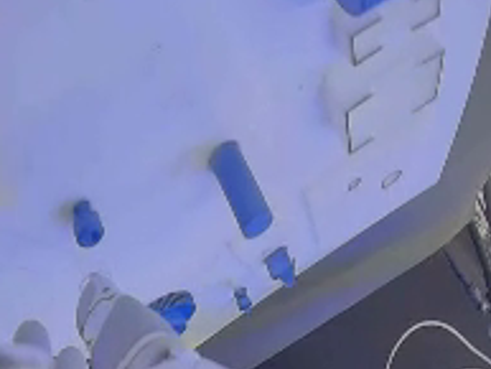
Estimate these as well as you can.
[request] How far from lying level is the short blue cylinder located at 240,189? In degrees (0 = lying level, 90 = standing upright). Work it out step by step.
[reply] Ends: upper 219,145; lower 260,232
Axis, lower to upper (right, down, forward): (-0.43, -0.74, 0.51)
Up: (0.44, 0.75, -0.49)
Result: 88°
